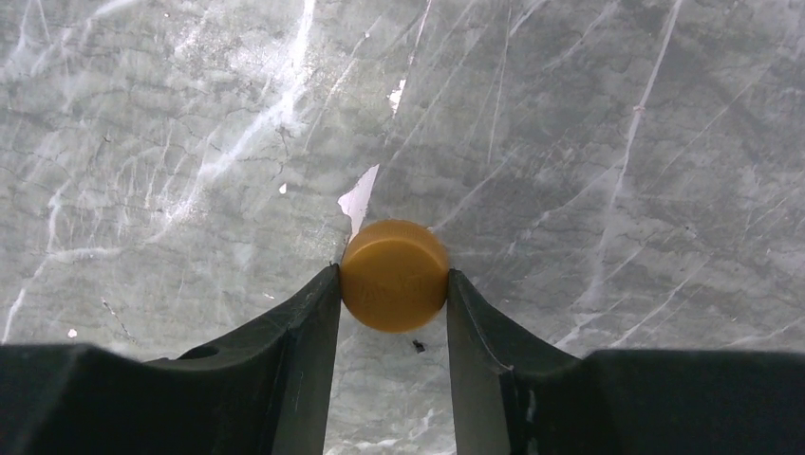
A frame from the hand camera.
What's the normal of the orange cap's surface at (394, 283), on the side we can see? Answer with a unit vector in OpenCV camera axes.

[-0.07, 0.32, -0.94]

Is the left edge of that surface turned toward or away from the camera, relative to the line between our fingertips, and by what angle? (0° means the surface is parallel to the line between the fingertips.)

2° away

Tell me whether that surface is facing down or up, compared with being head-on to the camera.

Down

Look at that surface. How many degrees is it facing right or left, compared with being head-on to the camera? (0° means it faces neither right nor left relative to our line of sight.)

5° left

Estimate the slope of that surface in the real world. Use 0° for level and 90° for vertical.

2°

